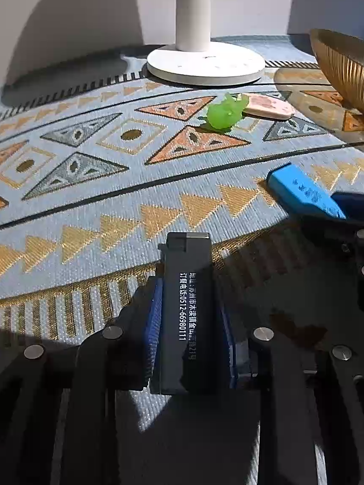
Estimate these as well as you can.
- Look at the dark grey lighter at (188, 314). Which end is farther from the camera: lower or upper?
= upper
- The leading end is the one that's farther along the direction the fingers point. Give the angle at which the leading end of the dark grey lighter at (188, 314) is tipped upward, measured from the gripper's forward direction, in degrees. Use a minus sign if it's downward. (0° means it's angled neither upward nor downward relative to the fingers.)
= 40
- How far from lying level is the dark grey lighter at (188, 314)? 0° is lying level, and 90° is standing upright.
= 2°
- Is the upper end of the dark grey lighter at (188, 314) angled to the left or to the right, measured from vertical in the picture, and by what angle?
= 1° left
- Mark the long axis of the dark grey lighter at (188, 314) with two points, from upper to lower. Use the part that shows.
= (186, 231) and (190, 396)
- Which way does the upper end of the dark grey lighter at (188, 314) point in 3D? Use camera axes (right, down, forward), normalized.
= x=-0.01, y=-0.87, z=0.49
